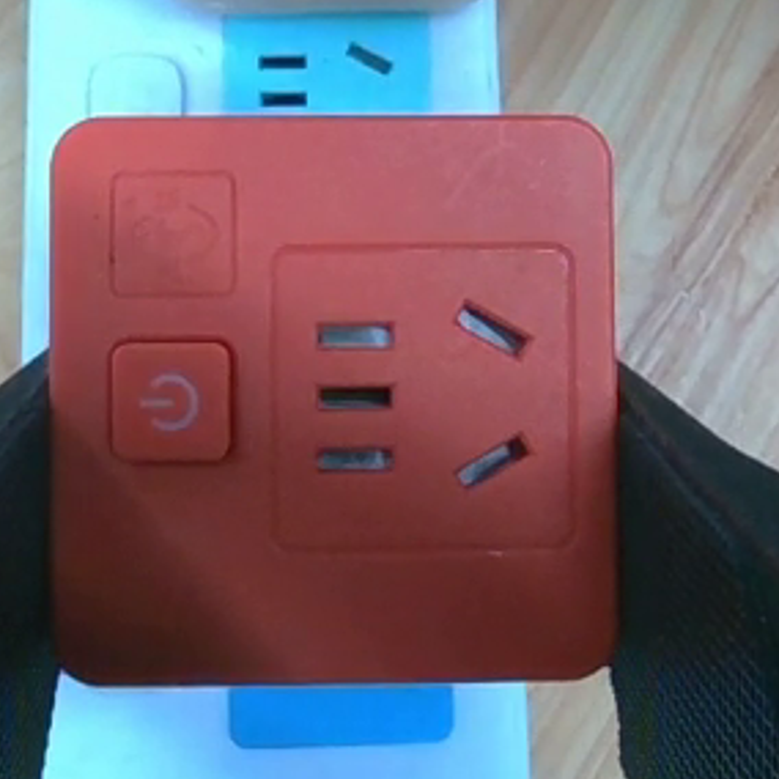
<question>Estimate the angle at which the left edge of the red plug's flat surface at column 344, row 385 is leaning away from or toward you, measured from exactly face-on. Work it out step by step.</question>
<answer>Normal (right, down, forward): x=0.06, y=0.06, z=-1.00
Result: toward by 1 deg</answer>
